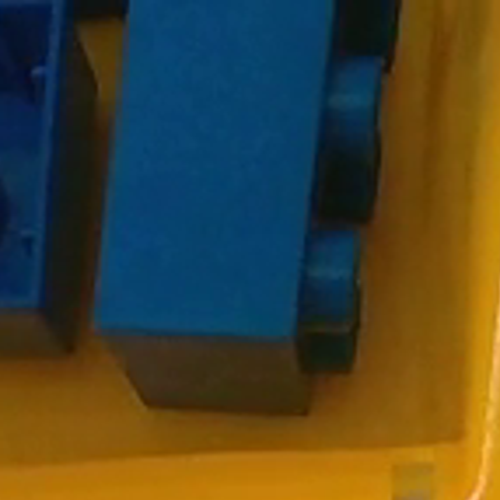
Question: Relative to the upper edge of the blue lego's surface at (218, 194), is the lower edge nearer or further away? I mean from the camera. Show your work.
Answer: Normal (right, down, forward): (-0.12, -0.32, -0.94)
Result: nearer

